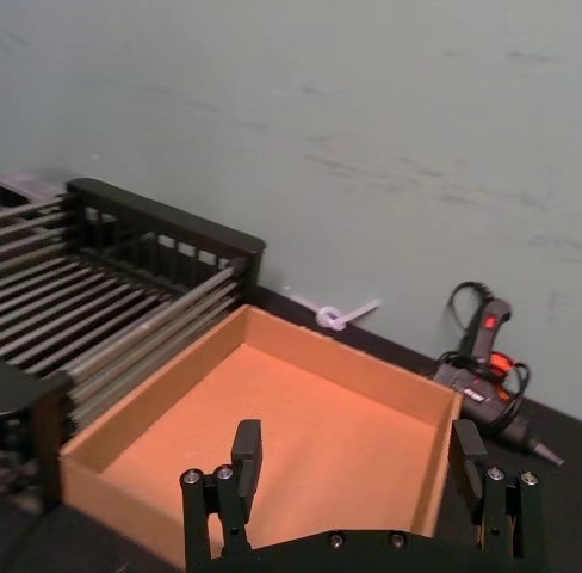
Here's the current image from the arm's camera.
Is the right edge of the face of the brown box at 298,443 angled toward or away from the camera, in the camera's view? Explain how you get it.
Normal (right, down, forward): [0.17, -0.87, -0.47]
Result: away
